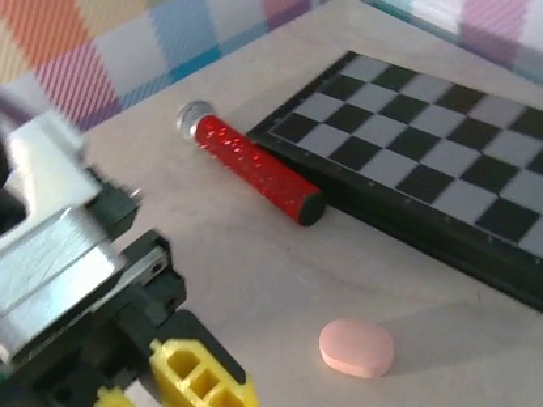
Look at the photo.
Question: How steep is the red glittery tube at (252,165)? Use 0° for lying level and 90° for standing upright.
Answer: 2°

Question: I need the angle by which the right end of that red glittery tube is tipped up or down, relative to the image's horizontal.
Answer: 37° down

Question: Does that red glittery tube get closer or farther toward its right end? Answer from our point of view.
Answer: closer

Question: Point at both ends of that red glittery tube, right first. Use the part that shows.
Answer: (321,216) and (180,112)

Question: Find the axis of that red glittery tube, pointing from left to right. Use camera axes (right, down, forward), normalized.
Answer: [0.62, 0.48, -0.61]

